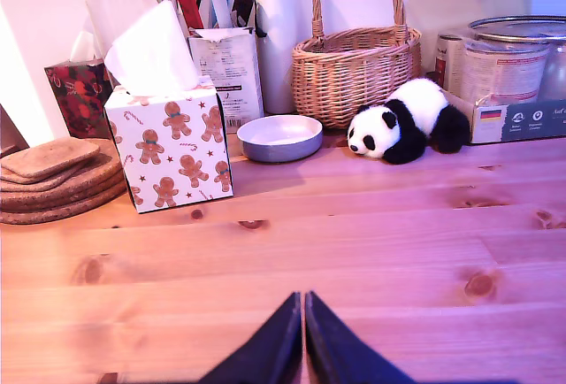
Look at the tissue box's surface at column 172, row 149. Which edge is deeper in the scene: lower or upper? lower
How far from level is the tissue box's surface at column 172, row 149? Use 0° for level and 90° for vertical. 89°
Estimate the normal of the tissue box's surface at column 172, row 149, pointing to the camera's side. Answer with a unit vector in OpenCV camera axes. x=0.24, y=0.45, z=-0.86
